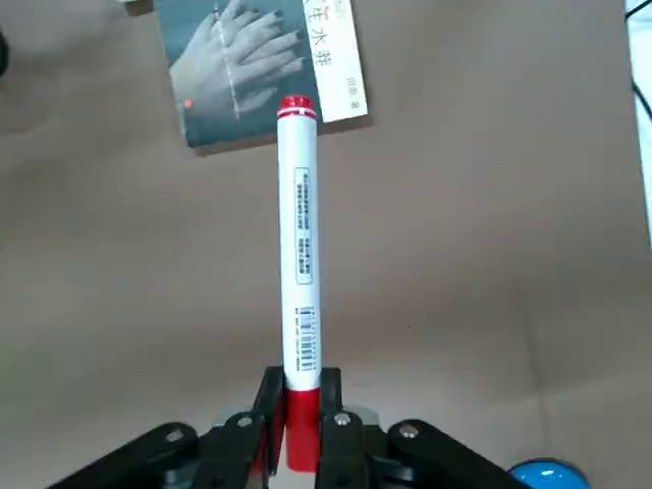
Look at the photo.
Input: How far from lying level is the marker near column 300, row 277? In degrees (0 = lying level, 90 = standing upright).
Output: 14 deg
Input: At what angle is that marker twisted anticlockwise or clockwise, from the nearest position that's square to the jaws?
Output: anticlockwise by 1 deg
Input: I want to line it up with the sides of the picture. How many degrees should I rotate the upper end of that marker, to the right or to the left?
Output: turn it to the right by 1 deg
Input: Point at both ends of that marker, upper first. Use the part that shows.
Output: column 296, row 96 and column 305, row 471
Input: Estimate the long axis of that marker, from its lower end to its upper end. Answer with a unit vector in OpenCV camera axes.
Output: (-0.03, -1.00, 0.07)
